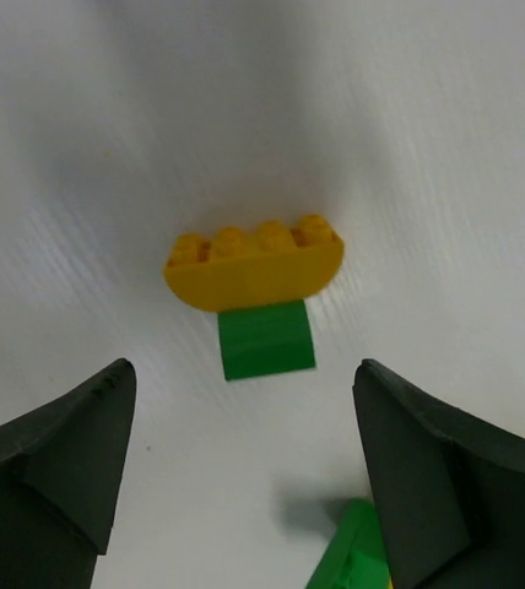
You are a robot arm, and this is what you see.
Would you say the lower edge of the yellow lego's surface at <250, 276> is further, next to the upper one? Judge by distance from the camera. yes
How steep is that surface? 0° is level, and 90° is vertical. 1°
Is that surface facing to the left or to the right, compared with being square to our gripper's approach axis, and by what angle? 3° right
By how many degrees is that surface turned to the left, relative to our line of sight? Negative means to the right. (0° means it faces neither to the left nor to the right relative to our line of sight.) -3
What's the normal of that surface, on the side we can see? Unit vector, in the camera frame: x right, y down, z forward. x=0.07, y=0.37, z=-0.92
